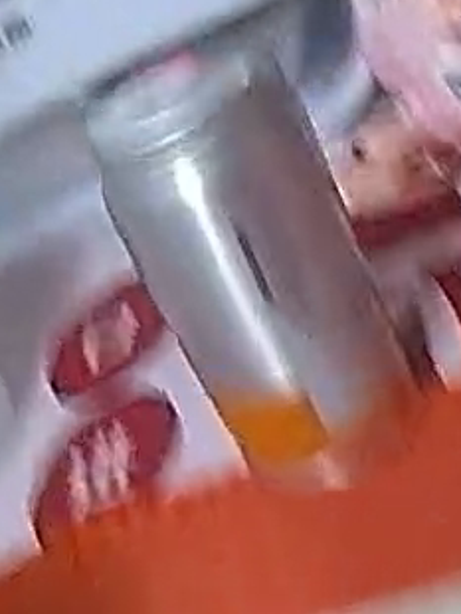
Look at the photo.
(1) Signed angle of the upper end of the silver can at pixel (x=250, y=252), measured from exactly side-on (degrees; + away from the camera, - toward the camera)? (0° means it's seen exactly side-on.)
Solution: -21
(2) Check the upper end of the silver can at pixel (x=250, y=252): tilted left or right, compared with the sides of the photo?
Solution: left
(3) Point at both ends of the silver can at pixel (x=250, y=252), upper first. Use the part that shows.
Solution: (x=170, y=55) and (x=338, y=448)
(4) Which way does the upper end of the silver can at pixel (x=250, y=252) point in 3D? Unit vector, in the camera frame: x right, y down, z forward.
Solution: (-0.42, -0.83, -0.38)
